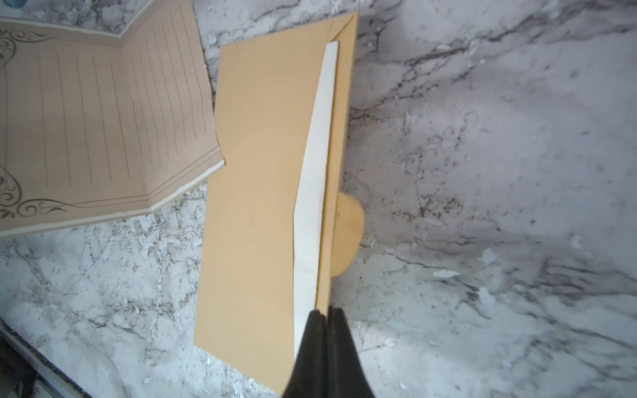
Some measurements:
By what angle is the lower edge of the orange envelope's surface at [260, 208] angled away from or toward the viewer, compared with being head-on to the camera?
Toward the viewer by 1°.
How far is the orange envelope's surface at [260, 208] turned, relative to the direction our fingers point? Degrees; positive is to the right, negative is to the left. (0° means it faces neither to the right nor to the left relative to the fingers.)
-28
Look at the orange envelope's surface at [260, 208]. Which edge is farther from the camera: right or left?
The left edge.
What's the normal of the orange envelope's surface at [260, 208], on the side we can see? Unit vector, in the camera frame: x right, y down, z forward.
(-0.43, -0.04, -0.90)
